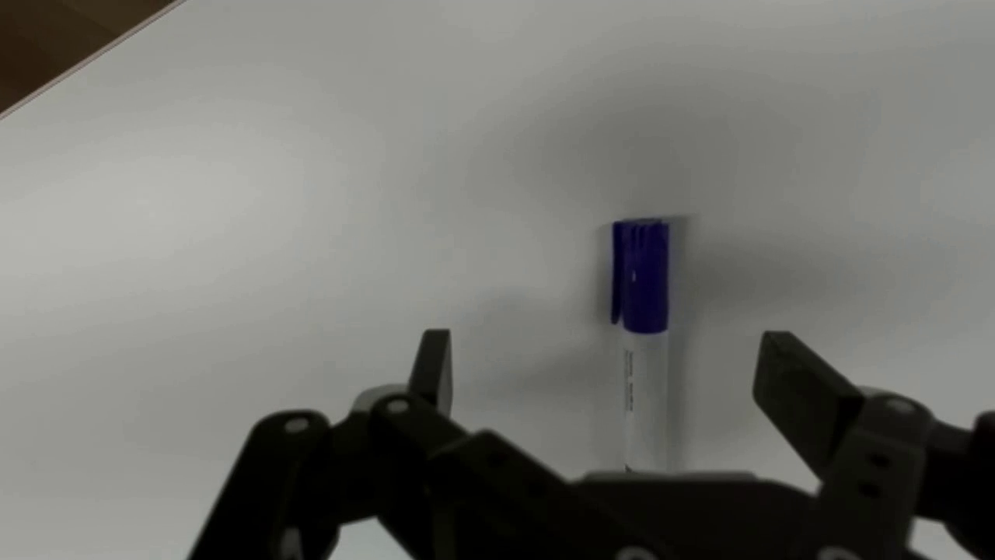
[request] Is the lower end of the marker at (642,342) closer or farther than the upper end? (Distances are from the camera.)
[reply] farther
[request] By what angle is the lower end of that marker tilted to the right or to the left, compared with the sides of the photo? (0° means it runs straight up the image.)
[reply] to the right by 1°
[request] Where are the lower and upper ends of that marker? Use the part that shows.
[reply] (644,471) and (641,219)
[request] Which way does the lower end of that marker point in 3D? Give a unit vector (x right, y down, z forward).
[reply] x=0.10, y=0.93, z=0.36
